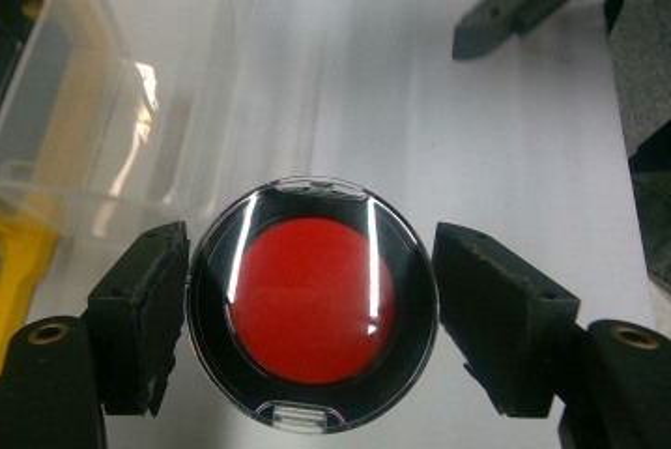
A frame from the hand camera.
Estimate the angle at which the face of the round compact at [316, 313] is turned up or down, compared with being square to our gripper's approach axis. 33° up
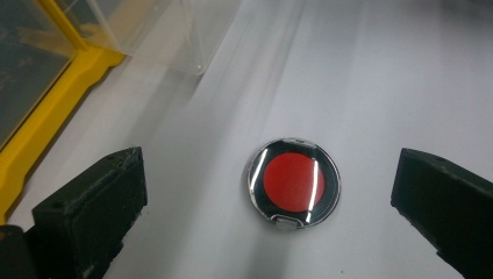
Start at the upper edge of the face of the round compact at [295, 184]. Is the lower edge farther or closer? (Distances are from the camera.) closer
